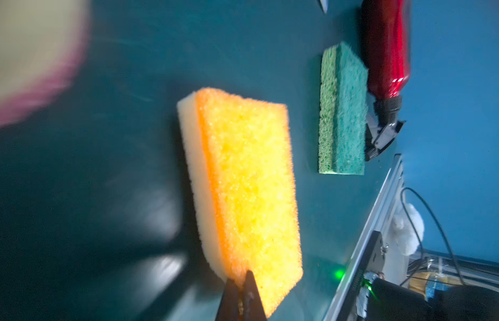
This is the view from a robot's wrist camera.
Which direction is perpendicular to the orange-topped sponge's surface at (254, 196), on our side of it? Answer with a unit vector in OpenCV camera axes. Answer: x=0.67, y=-0.11, z=-0.73
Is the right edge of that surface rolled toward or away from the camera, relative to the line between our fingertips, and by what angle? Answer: Away from the camera by 38 degrees
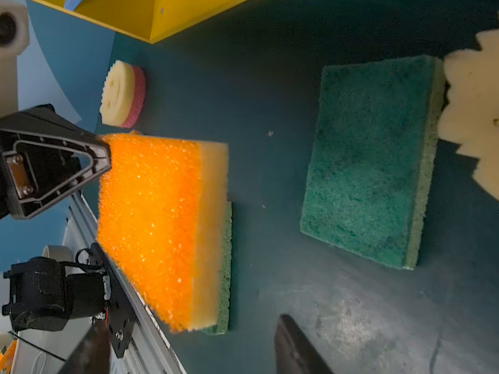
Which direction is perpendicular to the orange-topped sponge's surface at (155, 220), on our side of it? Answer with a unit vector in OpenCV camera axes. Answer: x=-0.73, y=0.01, z=-0.68
